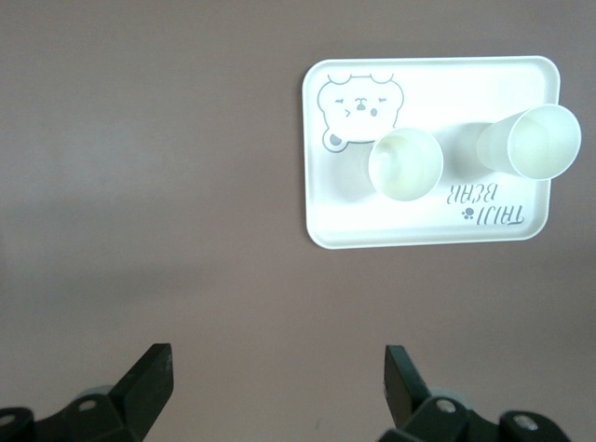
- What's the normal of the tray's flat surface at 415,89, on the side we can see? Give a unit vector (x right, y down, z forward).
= [0.05, 0.16, -0.99]
